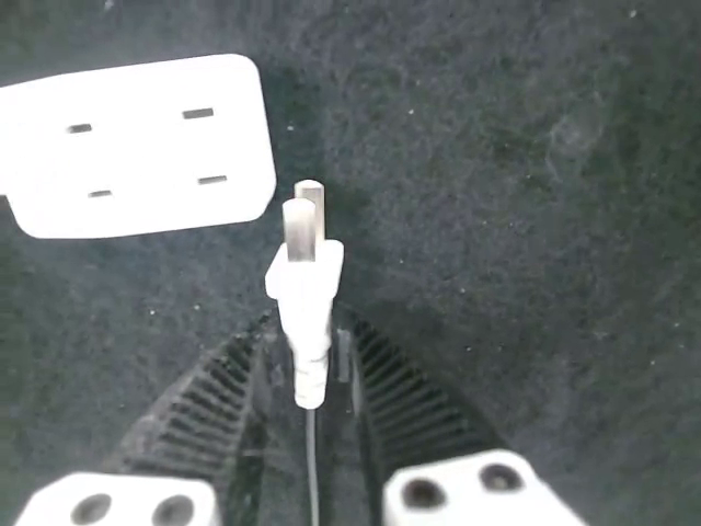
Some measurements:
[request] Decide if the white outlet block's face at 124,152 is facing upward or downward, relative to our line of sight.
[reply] down
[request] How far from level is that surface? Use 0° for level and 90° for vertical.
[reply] 3 degrees
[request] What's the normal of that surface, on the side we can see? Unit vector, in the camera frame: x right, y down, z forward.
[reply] x=-0.02, y=0.38, z=-0.93
